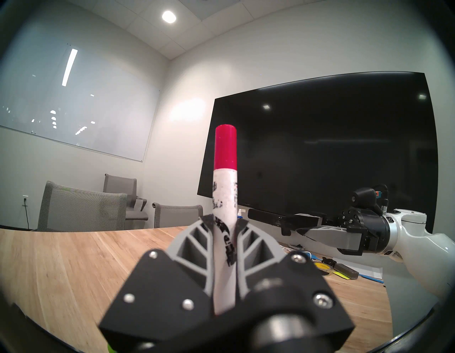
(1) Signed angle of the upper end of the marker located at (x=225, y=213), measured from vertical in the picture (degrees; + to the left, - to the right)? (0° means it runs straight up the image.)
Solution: 0
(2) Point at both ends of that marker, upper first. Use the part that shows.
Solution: (x=224, y=124) and (x=226, y=314)
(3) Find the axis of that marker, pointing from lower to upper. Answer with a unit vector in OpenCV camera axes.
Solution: (-0.01, -0.96, 0.27)
